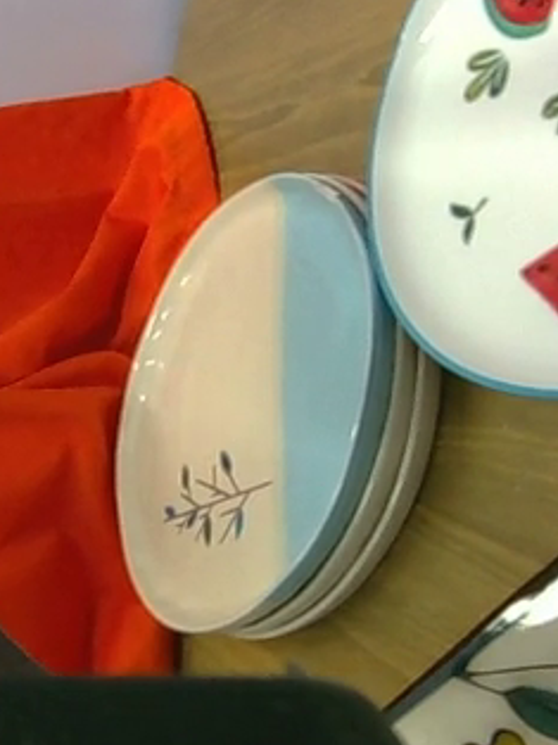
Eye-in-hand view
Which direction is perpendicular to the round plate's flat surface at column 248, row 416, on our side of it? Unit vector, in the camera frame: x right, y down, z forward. (-0.83, -0.22, -0.51)
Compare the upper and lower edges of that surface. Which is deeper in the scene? The upper edge.
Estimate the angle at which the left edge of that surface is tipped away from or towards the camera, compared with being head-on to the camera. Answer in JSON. {"direction": "away", "degrees": 59}
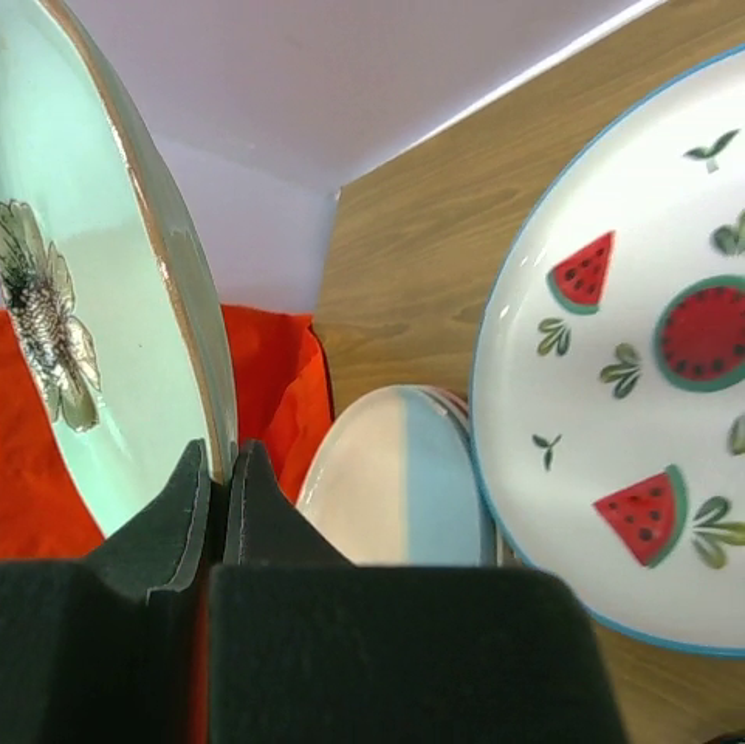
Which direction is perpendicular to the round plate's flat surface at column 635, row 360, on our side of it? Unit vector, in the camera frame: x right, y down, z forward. (-0.85, -0.23, -0.48)
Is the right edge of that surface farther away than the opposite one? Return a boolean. False
